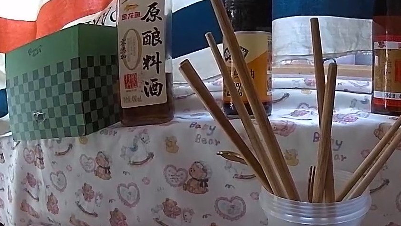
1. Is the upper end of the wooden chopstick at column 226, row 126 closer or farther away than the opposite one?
closer
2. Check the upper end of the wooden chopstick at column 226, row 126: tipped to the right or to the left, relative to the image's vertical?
to the left
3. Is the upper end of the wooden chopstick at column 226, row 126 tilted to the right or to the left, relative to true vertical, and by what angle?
33 degrees to the left
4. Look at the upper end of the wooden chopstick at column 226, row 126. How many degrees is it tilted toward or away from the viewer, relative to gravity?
3 degrees toward the viewer
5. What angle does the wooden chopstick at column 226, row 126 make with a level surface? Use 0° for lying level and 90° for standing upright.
57 degrees
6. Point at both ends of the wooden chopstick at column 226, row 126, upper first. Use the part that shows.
column 181, row 61 and column 273, row 190
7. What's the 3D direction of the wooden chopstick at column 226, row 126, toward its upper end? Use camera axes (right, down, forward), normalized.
(-0.59, -0.80, -0.07)
